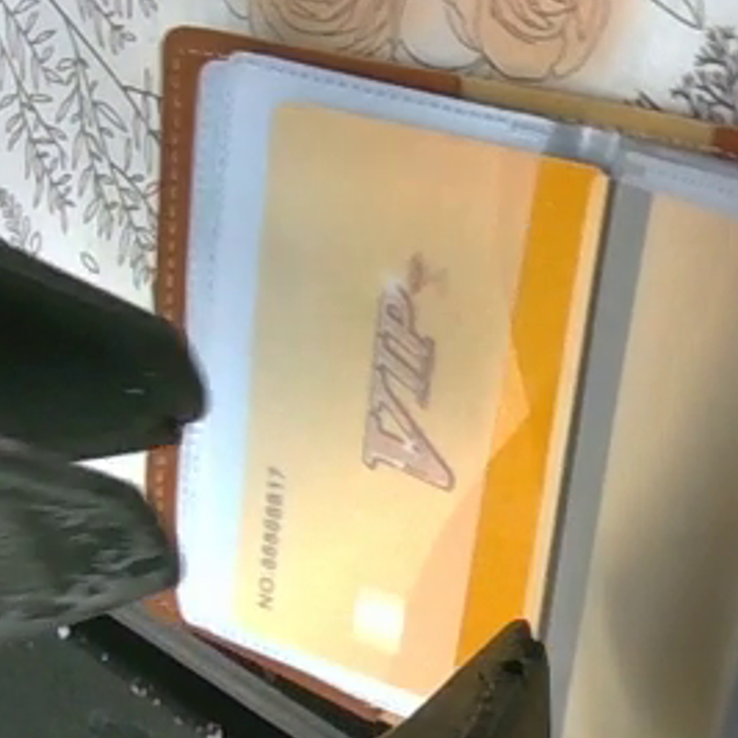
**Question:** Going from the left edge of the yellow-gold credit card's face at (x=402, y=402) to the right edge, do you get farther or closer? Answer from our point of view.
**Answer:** Closer.

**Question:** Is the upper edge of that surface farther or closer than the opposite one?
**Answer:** Closer.

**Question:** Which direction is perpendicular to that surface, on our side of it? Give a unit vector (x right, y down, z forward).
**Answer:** x=-0.63, y=0.14, z=-0.77

